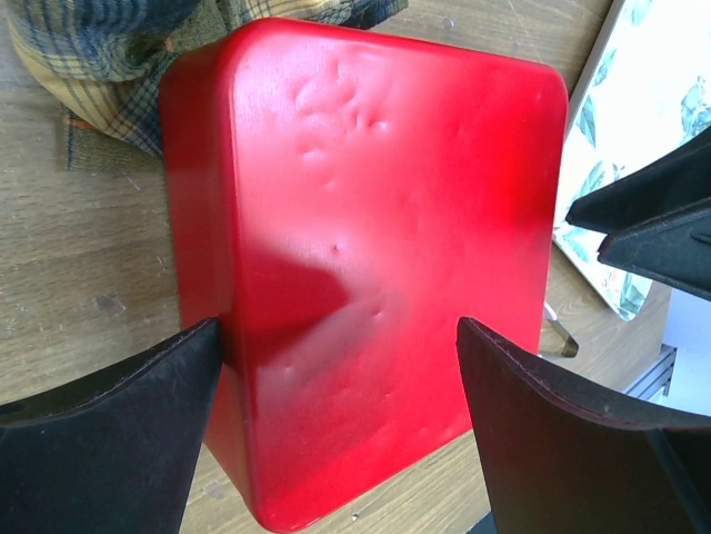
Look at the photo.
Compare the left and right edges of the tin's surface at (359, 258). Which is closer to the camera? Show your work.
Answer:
Normal (right, down, forward): x=0.59, y=0.20, z=-0.78
Result: left
